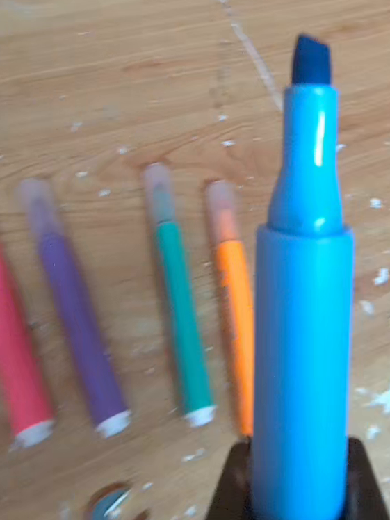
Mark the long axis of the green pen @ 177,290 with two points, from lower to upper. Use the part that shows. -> 202,425 and 155,163
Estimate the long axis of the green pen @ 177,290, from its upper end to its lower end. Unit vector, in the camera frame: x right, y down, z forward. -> [0.20, 0.92, -0.33]
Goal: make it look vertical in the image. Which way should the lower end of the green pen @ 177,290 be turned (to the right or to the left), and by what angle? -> Turn it 10° to the left
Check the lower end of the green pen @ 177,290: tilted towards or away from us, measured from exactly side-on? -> Towards us
